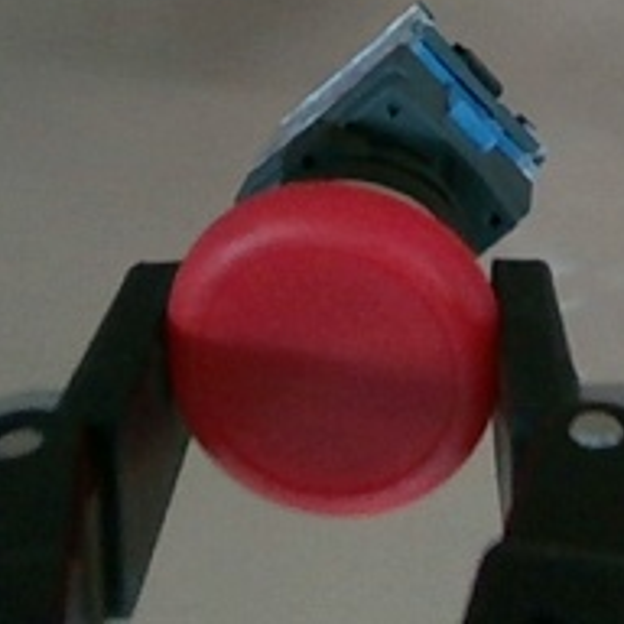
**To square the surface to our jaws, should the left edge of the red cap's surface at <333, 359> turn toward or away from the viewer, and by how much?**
turn it 6° toward the viewer

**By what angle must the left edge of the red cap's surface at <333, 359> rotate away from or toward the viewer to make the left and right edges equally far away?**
turn it 11° toward the viewer

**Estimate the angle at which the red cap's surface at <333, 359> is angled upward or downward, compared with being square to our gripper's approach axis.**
1° down

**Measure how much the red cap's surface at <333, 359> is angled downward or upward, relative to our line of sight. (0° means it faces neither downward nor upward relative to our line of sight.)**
28° down

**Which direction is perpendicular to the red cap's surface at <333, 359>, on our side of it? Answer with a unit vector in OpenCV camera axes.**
[-0.18, 0.44, -0.88]

